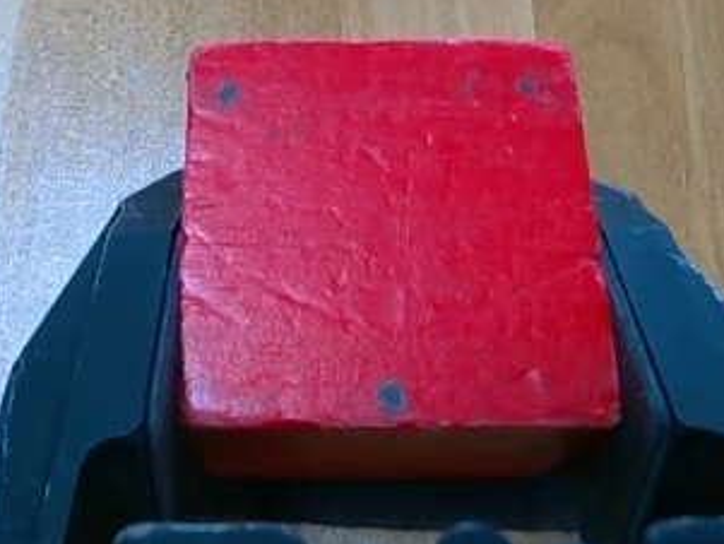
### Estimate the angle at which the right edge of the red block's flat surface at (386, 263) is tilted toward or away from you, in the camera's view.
5 degrees away from me

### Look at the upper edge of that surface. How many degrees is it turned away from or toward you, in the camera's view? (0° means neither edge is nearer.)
15 degrees away from me

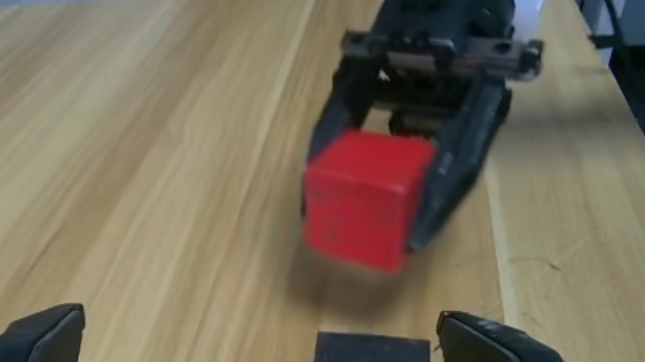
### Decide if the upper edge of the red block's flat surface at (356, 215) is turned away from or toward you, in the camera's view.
toward me

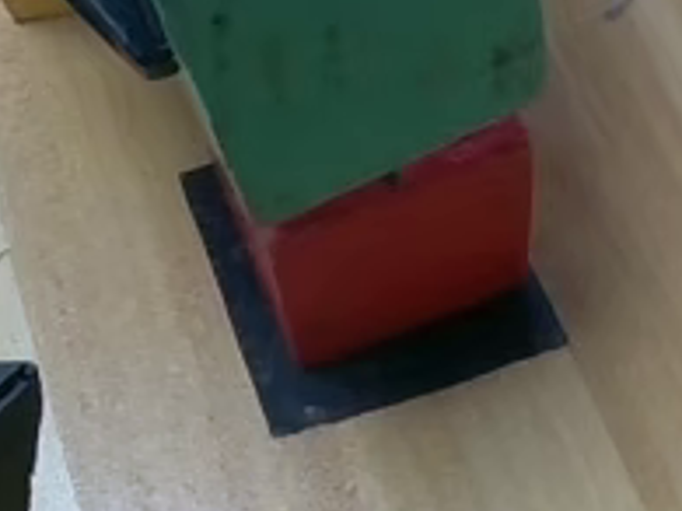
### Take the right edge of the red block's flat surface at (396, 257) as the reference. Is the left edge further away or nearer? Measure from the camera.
nearer

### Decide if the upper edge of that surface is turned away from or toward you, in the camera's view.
toward me

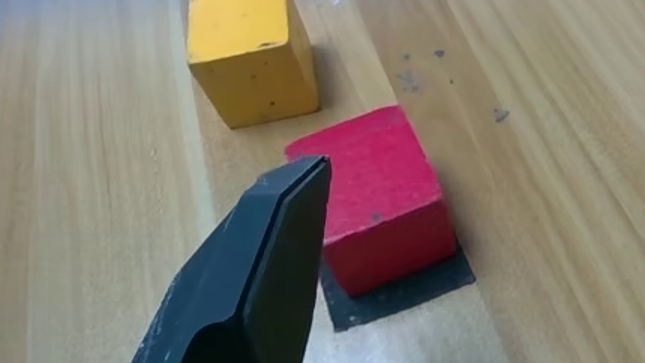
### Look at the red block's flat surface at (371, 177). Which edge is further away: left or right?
the left edge

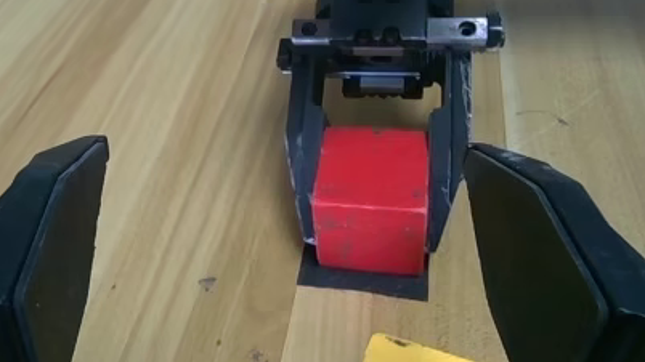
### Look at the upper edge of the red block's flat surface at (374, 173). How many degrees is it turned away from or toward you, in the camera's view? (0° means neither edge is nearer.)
42 degrees away from me

